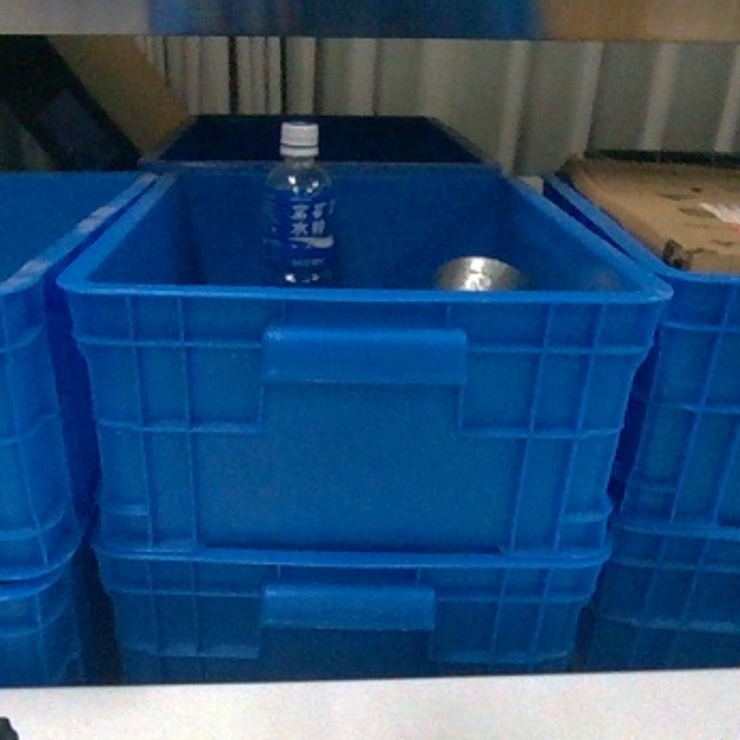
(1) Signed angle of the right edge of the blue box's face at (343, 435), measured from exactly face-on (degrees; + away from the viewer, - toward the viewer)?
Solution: 3
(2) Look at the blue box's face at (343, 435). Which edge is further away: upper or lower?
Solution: Lower
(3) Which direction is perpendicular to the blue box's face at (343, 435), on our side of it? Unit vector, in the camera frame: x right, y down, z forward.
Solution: [0.07, 0.38, -0.92]
